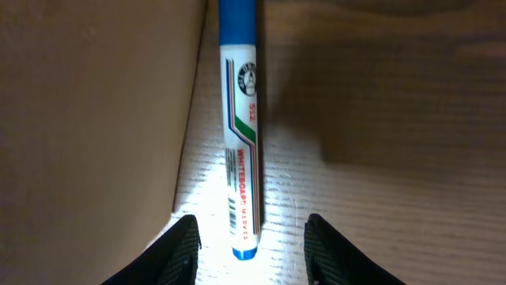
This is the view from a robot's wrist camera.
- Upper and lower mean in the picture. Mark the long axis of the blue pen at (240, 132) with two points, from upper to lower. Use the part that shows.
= (235, 0) and (246, 260)
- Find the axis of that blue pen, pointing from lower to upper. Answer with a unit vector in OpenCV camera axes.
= (-0.03, -0.96, -0.27)
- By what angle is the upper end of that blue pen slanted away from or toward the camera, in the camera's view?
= 17° toward
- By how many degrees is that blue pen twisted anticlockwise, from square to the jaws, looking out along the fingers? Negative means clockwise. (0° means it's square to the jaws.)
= 2
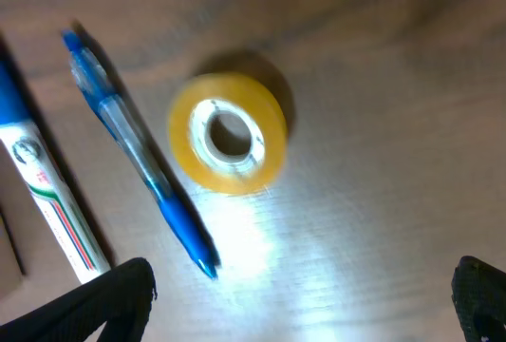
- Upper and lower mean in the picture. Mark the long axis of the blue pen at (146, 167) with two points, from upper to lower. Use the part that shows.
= (62, 32) and (216, 277)
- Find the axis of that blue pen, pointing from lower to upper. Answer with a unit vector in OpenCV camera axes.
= (-0.44, -0.87, -0.25)
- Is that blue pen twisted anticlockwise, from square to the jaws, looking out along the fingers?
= yes
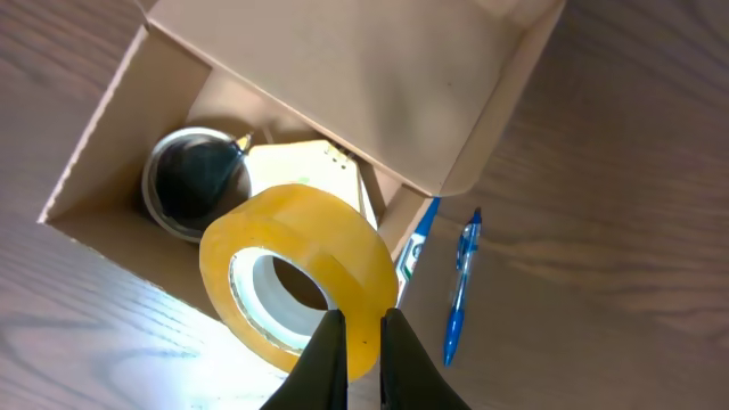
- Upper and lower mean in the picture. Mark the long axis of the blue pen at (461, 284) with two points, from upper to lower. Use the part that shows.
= (474, 207) and (448, 366)
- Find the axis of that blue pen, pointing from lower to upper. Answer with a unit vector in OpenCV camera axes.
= (0.13, -0.98, -0.12)
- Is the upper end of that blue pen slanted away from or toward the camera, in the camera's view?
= toward
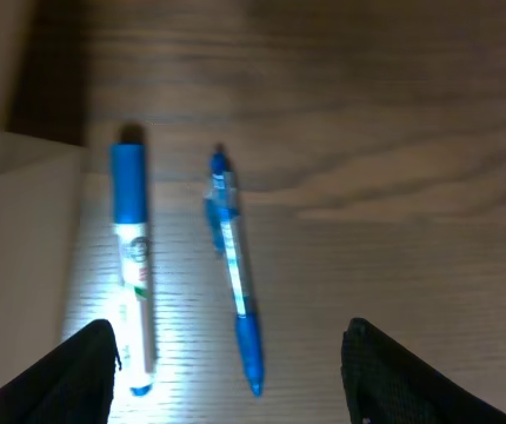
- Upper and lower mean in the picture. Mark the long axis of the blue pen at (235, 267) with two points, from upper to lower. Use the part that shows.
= (212, 150) and (261, 395)
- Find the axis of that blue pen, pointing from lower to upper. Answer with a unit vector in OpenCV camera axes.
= (-0.17, -0.95, -0.26)
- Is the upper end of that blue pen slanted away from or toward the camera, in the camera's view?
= toward
